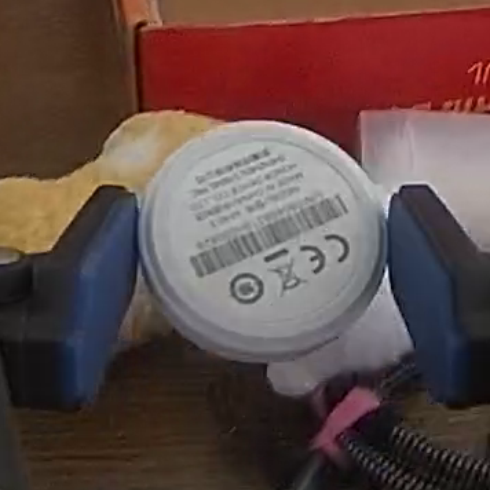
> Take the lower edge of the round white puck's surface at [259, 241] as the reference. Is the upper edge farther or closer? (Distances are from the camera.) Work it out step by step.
Normal (right, down, forward): x=-0.06, y=-0.42, z=-0.90
Result: farther
